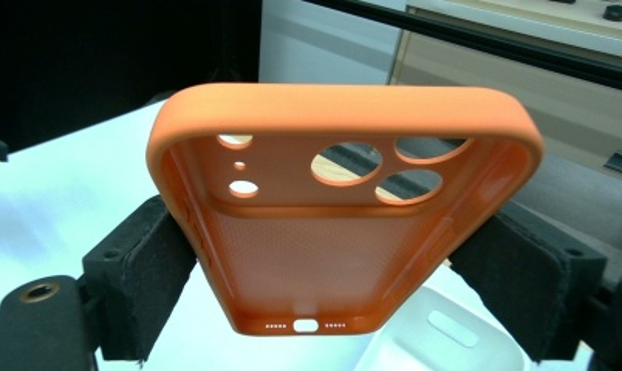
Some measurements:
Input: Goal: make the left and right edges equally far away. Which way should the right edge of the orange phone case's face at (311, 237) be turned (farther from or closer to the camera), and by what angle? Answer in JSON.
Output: {"turn": "closer", "degrees": 4}
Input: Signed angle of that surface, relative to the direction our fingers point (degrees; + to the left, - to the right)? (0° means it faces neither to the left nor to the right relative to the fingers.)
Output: 0
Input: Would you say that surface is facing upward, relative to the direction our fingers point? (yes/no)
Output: no
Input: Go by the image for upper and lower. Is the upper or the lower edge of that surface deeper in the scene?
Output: the lower edge
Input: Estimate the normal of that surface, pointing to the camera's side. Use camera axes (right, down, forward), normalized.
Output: x=0.04, y=0.77, z=-0.64
